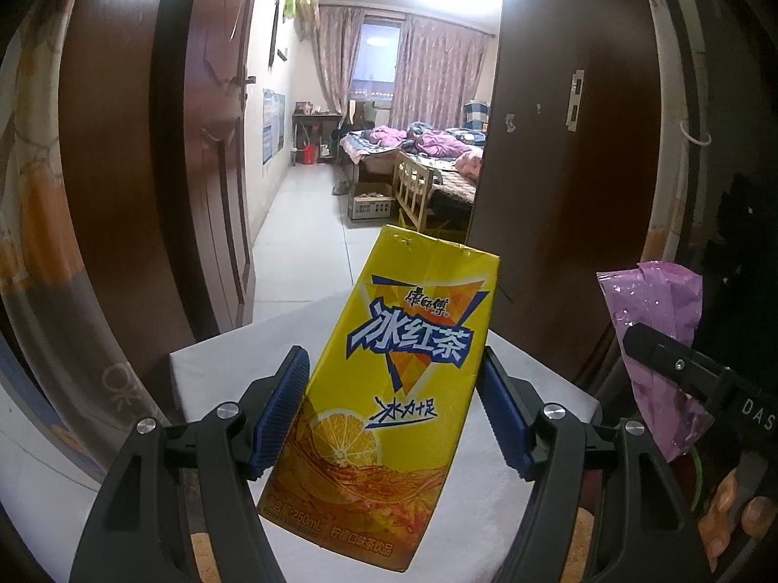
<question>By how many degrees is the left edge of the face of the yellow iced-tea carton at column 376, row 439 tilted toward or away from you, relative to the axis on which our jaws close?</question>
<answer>1 deg away from me</answer>
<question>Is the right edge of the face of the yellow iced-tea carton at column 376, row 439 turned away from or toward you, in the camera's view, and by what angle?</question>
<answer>2 deg toward me</answer>
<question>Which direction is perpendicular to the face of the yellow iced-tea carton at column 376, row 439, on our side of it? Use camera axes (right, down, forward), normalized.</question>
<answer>(0.00, -0.51, -0.86)</answer>
